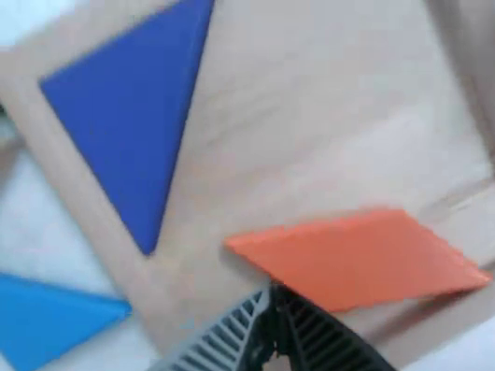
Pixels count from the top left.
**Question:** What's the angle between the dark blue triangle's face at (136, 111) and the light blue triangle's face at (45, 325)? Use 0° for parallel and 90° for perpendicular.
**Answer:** 2 degrees

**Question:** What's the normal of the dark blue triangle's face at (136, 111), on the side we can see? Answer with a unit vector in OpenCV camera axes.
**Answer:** (-0.06, 0.08, -1.00)

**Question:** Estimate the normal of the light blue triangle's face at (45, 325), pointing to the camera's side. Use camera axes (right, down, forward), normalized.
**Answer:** (-0.07, 0.05, -1.00)

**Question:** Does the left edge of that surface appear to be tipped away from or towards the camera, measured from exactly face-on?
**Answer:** Away

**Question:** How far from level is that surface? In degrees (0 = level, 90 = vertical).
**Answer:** 2 degrees

